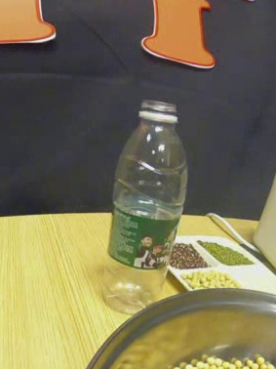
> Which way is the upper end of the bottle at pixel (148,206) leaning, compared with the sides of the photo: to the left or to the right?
right
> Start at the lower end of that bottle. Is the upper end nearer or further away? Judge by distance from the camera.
nearer
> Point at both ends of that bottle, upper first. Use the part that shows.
(158,101) and (128,313)
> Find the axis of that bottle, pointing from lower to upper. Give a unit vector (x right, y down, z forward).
(0.13, -0.99, -0.12)
